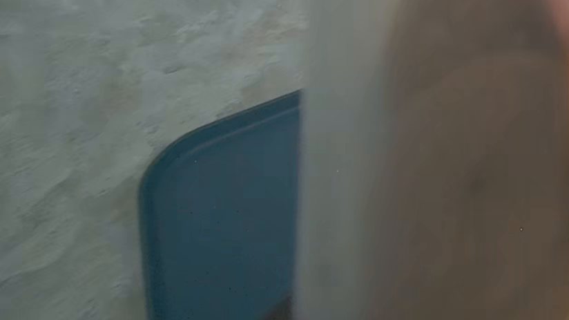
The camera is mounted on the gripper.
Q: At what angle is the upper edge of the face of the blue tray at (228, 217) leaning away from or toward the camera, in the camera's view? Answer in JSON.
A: {"direction": "away", "degrees": 30}
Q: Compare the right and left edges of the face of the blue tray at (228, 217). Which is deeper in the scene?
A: left
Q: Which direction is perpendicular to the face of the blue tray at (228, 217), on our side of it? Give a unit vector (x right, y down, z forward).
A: (-0.16, -0.54, -0.83)
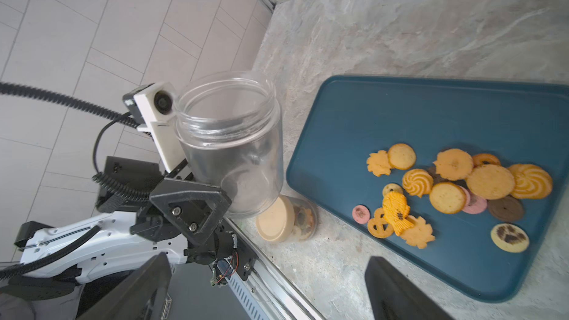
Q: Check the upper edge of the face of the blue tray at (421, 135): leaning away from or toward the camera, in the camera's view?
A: away
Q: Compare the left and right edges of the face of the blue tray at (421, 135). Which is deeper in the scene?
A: left
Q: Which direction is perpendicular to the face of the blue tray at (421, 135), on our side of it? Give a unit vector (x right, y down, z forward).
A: (-0.62, -0.23, -0.75)
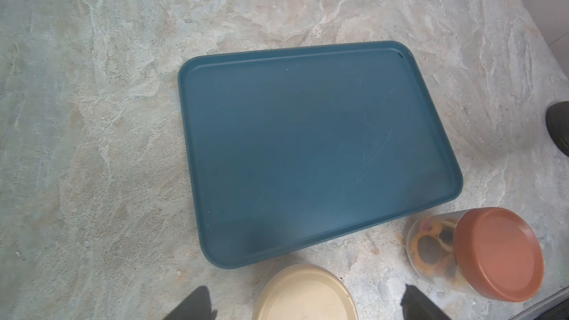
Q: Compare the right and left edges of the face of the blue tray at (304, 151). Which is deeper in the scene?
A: right
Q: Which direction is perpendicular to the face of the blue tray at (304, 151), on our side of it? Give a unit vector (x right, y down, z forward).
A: (0.10, -0.29, -0.95)
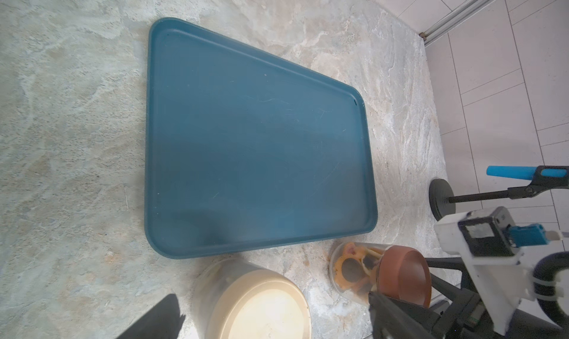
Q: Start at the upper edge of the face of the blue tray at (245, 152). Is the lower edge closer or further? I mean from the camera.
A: closer
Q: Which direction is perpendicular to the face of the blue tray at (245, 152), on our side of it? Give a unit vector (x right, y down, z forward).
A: (0.52, -0.22, -0.83)
